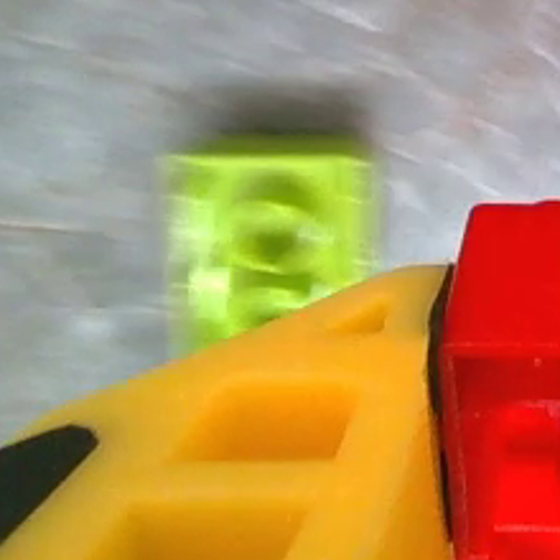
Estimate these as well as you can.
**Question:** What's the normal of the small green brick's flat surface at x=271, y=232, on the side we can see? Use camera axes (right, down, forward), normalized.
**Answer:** x=-0.20, y=0.44, z=-0.87

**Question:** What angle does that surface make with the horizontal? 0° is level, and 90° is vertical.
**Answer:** 3°

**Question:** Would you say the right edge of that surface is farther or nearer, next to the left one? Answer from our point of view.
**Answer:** Nearer

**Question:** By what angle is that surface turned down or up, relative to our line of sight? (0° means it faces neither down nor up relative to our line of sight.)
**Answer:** Down by 24°

